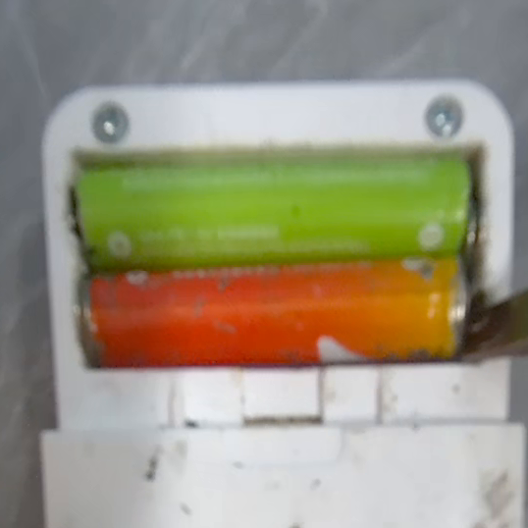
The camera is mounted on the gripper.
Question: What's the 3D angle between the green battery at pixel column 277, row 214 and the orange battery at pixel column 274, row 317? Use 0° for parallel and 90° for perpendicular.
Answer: 3 degrees

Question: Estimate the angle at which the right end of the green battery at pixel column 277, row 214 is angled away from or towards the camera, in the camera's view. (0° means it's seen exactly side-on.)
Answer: 0 degrees

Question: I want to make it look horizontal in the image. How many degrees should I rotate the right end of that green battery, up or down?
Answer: turn it down by 4 degrees

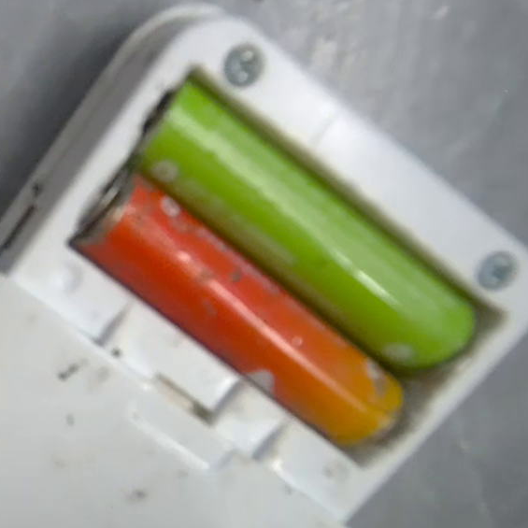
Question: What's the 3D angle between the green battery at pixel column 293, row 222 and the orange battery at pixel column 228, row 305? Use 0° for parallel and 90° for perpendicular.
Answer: 0 degrees

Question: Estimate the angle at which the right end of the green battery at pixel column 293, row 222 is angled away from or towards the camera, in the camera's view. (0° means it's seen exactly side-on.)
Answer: away by 29 degrees

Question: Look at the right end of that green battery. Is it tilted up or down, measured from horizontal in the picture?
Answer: down

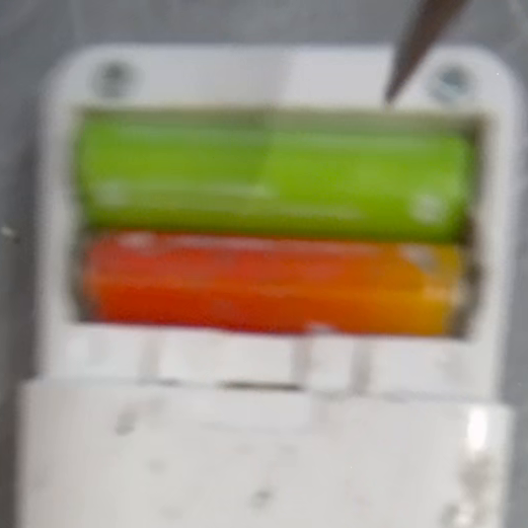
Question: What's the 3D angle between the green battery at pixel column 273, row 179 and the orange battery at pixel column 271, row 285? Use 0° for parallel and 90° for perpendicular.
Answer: 1 degree

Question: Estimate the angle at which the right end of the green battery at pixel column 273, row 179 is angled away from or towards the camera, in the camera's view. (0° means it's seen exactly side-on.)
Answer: towards by 4 degrees

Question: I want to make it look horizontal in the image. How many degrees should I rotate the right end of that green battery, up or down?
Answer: turn it up by 4 degrees

